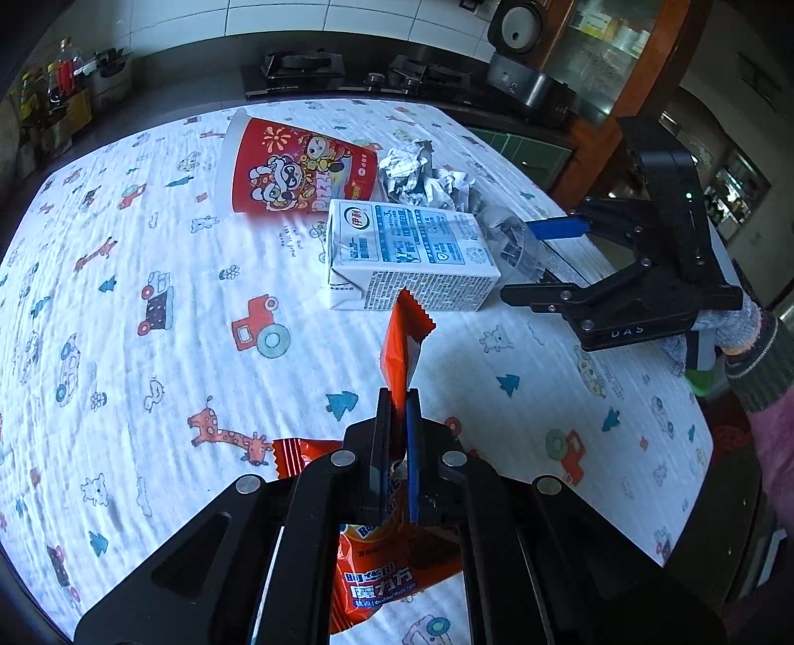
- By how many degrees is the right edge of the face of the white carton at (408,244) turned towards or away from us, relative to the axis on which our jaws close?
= Away by 12°
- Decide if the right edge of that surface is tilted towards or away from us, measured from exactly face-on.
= Away
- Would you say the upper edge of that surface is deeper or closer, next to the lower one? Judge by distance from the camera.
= Deeper
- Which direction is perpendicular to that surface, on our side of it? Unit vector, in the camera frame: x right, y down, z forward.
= (0.22, -0.52, -0.83)
